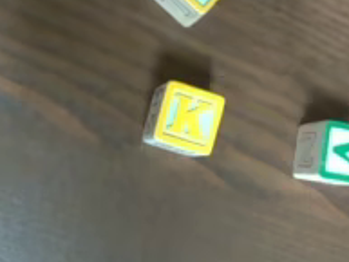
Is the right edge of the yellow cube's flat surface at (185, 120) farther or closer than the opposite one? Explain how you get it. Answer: Normal (right, down, forward): [0.22, -0.05, -0.97]
Result: farther
